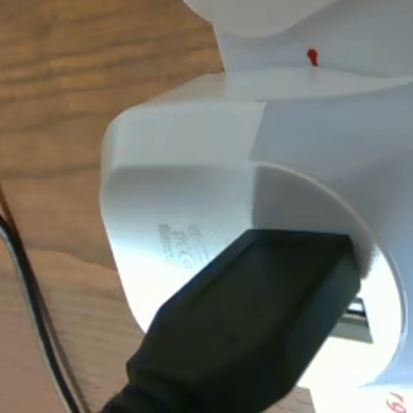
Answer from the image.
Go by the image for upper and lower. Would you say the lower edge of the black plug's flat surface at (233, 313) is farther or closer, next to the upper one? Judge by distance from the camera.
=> closer
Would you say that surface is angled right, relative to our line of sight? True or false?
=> false
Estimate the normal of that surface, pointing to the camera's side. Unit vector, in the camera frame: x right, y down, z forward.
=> x=-0.19, y=-0.91, z=-0.38
